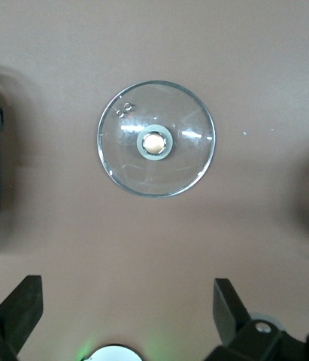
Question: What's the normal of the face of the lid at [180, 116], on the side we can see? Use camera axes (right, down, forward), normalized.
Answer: [-0.01, 0.20, -0.98]

